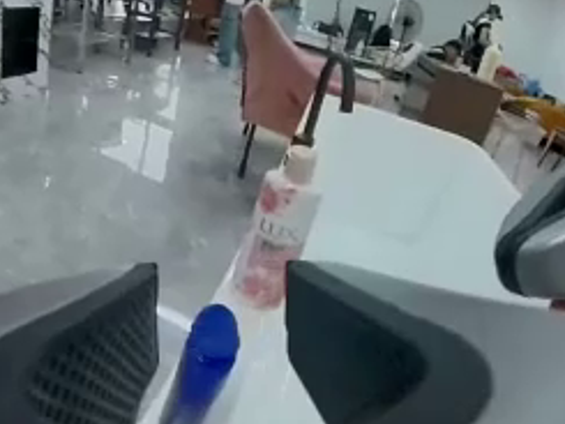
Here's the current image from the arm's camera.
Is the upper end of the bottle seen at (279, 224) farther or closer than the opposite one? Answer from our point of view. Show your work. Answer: Ends: upper (305, 145); lower (250, 305)
Axis, lower to upper (right, down, forward): [0.28, -0.82, -0.51]
Result: Closer.
